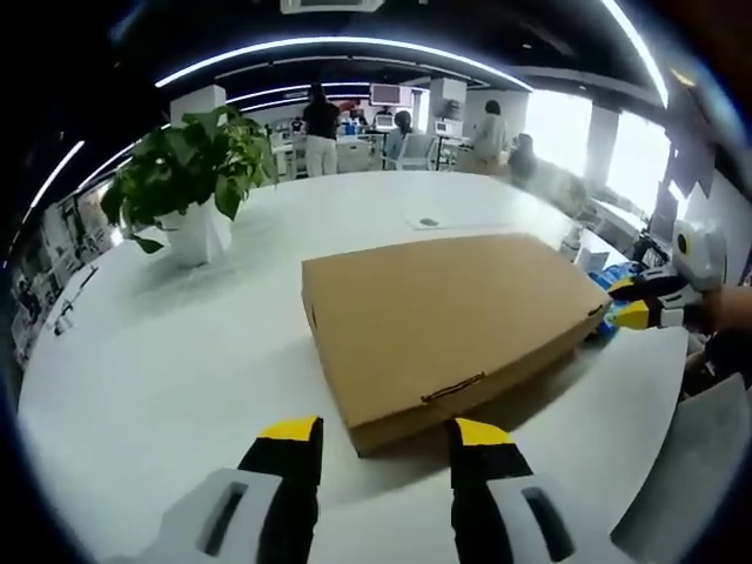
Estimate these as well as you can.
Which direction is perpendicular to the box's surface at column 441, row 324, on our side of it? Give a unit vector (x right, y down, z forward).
[0.00, -0.80, -0.60]
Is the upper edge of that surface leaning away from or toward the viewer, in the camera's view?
away
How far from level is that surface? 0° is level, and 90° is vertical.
0 degrees
